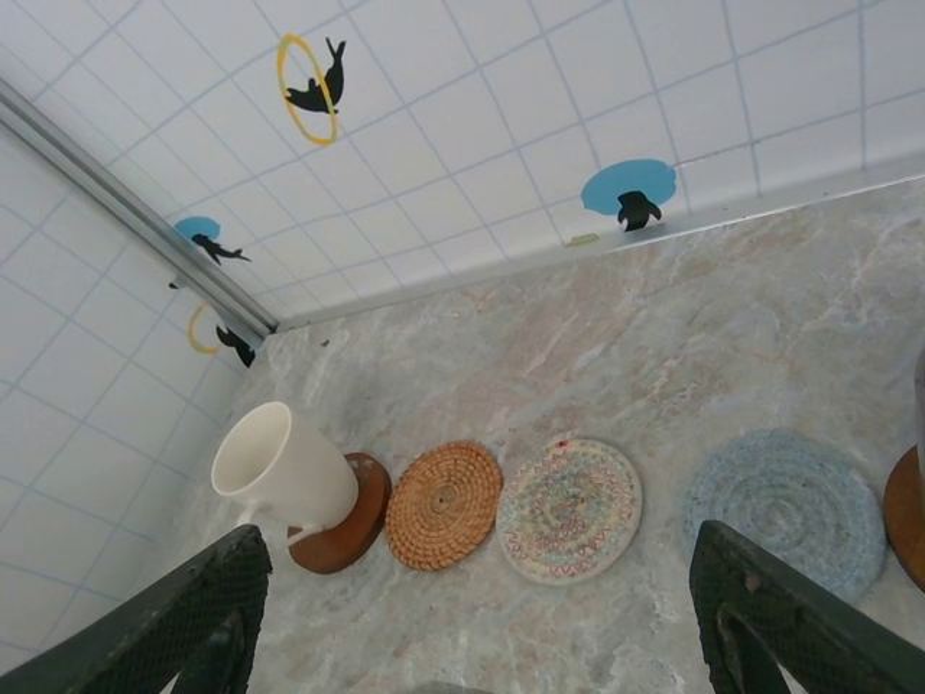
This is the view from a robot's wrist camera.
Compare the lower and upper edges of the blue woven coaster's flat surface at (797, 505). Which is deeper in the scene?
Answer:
upper
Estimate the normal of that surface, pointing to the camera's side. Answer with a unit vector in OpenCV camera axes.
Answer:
[-0.52, -0.60, -0.60]
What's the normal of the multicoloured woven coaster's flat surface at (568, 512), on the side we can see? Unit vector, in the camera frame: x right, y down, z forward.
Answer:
[-0.53, -0.60, -0.60]
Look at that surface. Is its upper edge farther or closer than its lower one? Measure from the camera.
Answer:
farther
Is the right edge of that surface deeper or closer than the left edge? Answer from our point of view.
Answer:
closer
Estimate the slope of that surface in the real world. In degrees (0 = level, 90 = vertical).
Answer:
1°
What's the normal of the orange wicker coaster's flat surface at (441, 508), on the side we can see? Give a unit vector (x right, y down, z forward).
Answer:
[-0.50, -0.60, -0.62]
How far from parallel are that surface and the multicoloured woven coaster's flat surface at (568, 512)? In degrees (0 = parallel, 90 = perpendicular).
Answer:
2°
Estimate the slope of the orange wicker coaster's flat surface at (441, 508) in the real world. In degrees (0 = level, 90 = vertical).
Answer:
1°
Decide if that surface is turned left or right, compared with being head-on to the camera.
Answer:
left
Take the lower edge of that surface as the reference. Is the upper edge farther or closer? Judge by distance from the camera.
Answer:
farther
